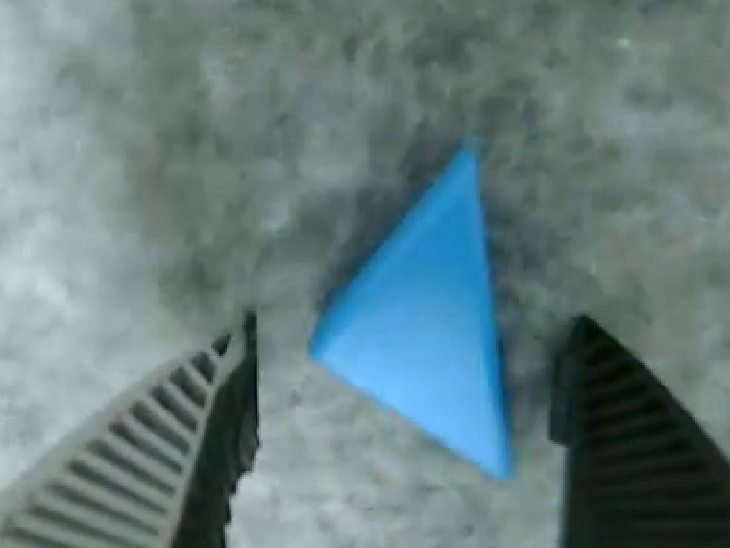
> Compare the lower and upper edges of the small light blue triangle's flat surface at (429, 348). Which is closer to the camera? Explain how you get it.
Normal (right, down, forward): [-0.07, 0.40, -0.92]
Result: the upper edge
